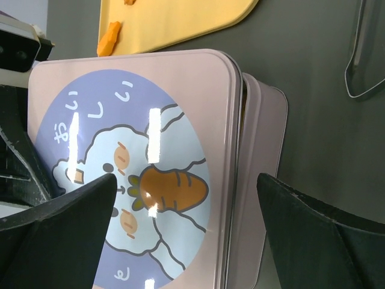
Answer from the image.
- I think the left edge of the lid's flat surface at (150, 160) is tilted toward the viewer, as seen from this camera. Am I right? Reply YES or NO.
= NO
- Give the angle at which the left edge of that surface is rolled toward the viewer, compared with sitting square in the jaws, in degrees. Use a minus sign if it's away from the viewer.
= -26
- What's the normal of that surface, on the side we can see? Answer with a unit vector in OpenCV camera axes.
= (-0.43, 0.05, -0.90)
